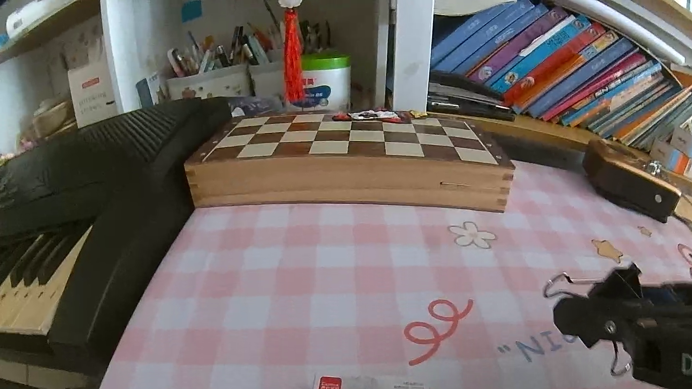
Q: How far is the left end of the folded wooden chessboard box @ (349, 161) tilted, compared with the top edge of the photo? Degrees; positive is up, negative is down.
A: 1
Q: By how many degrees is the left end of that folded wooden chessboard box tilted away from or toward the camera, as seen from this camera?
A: away by 4°
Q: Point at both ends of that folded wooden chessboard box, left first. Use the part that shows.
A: (185, 168) and (512, 177)
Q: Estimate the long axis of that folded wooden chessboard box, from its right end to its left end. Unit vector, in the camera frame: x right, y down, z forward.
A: (-1.00, -0.03, 0.06)
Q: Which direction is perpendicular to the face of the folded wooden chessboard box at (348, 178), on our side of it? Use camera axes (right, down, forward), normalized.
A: (-0.05, 0.41, -0.91)
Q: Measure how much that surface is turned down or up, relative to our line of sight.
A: down by 22°
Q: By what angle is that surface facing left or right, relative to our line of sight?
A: left by 3°
